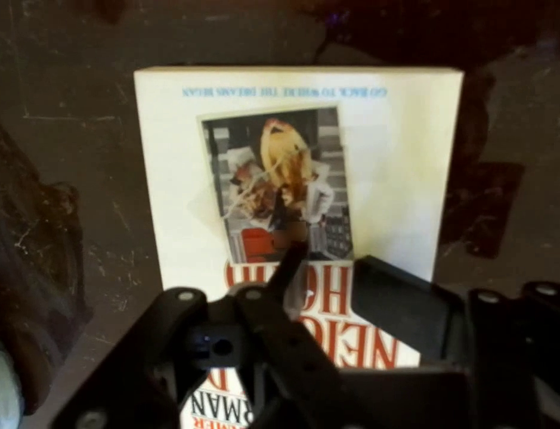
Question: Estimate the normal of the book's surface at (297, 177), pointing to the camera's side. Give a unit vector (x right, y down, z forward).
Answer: (-0.19, 0.38, -0.90)

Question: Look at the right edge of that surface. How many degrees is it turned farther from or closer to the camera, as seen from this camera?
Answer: 9° closer

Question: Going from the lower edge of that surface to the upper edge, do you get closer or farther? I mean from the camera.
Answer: Closer

